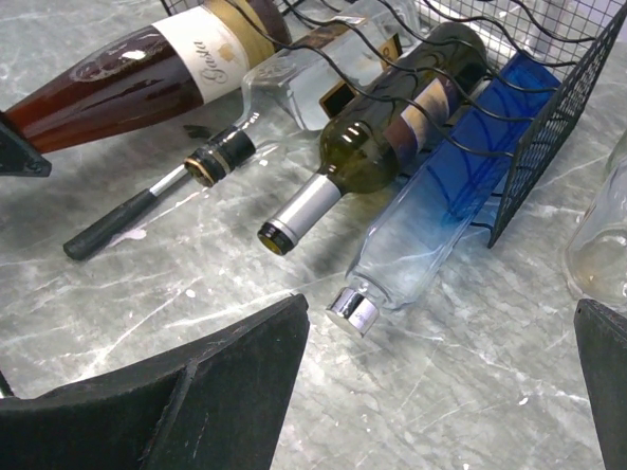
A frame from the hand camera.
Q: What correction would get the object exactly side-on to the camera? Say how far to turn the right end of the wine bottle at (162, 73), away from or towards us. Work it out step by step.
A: Ends: right (284, 20); left (15, 136)
Axis, left to right (right, down, forward): x=0.83, y=-0.54, z=0.12
Result: Turn it towards us by 3 degrees.
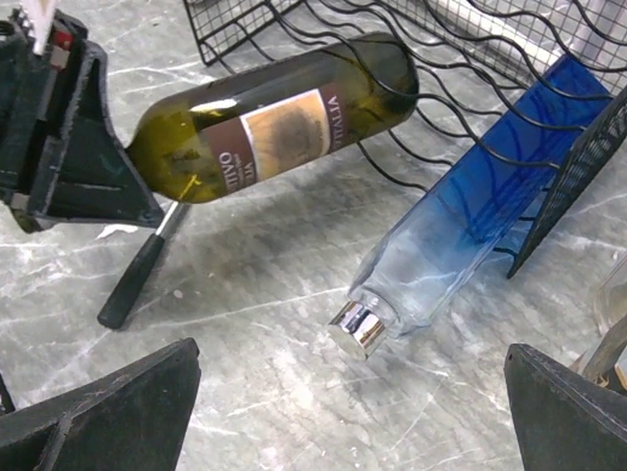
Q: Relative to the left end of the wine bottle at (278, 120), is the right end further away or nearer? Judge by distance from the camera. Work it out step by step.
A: Ends: right (414, 66); left (139, 175)
Axis, left to right (right, down, forward): x=0.87, y=-0.42, z=0.25
Result: Further away.
